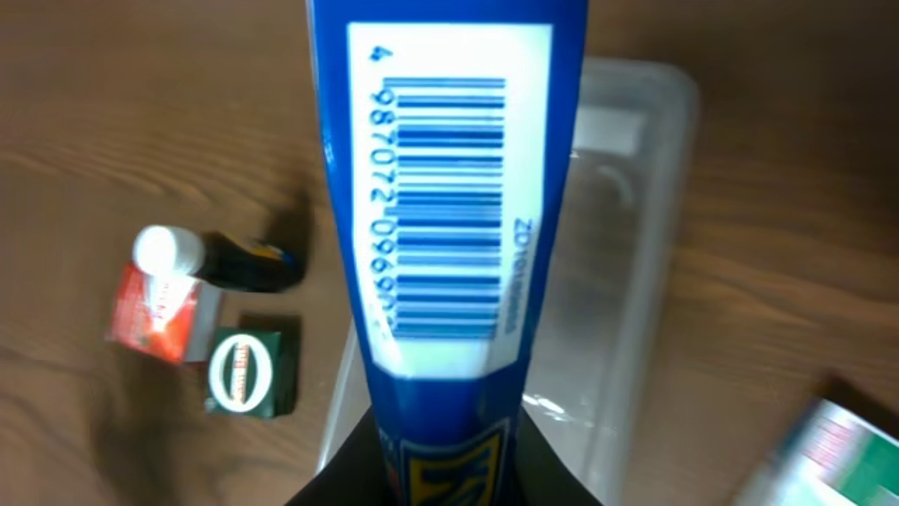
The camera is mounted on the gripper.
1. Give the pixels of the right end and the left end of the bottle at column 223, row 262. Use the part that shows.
column 300, row 280 and column 135, row 241
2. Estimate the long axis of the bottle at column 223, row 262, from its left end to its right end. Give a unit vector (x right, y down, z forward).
[0.47, 0.22, 0.85]
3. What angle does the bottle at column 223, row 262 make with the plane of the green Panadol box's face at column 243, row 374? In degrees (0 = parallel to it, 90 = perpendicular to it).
80°.
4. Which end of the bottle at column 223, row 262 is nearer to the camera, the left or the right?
Left.
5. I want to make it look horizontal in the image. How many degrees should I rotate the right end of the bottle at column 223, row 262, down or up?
Turn it 13° up.
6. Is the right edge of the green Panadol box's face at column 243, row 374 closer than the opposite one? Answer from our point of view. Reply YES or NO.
YES
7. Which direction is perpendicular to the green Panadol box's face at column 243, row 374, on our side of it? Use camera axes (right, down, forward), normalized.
[-0.33, -0.16, -0.93]
